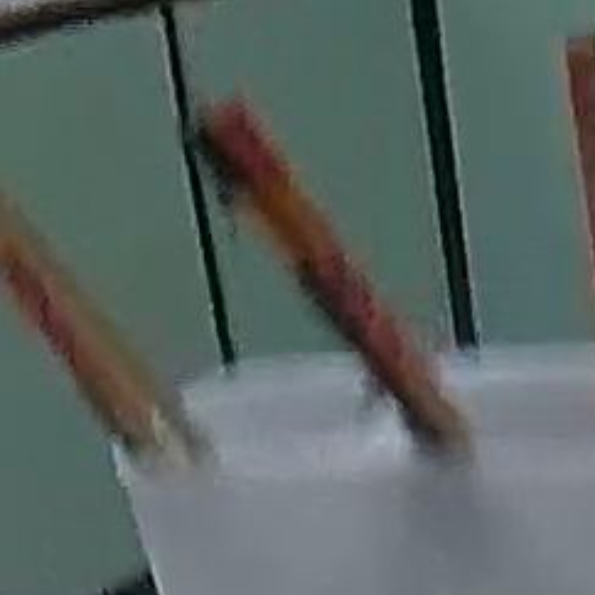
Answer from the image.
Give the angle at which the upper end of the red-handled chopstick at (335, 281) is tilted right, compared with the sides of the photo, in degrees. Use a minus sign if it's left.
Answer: -36
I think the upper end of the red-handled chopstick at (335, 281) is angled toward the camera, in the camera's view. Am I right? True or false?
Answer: true
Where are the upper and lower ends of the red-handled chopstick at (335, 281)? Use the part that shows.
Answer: (209, 108) and (462, 455)
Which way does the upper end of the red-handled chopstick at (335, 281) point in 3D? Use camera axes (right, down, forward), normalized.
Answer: [-0.55, -0.73, -0.42]
